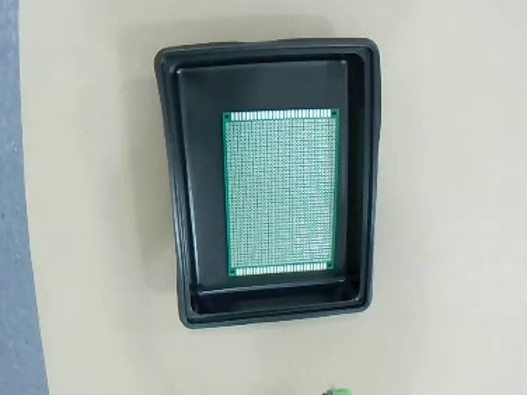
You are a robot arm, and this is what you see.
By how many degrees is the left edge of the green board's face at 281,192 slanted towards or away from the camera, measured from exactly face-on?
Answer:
towards by 10°
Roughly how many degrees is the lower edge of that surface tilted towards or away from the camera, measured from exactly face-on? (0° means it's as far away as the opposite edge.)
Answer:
away by 17°
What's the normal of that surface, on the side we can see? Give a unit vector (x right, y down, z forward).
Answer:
(0.14, 0.29, -0.95)
